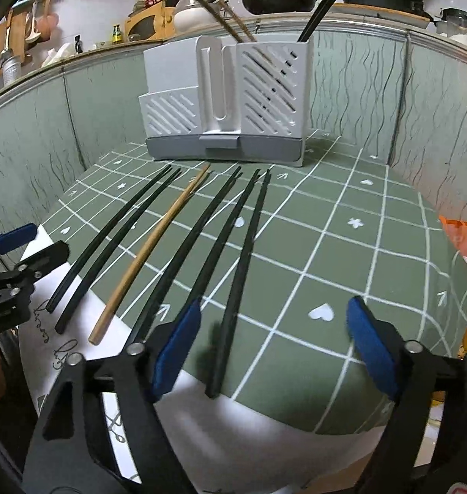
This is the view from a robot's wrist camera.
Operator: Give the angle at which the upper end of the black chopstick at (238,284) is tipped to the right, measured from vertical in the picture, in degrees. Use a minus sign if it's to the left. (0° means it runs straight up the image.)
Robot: 14
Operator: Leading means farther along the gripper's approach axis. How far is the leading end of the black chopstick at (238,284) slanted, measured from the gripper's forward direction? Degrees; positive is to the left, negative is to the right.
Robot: -7
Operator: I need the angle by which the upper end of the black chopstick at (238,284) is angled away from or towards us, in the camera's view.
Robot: 44 degrees away from us
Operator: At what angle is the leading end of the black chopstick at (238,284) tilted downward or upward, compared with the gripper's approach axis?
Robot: 30 degrees upward
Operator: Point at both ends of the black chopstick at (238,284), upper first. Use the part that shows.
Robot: (268,170) and (212,398)
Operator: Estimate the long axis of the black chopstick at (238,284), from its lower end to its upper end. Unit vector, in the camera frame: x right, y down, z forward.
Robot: x=0.23, y=-0.71, z=0.67
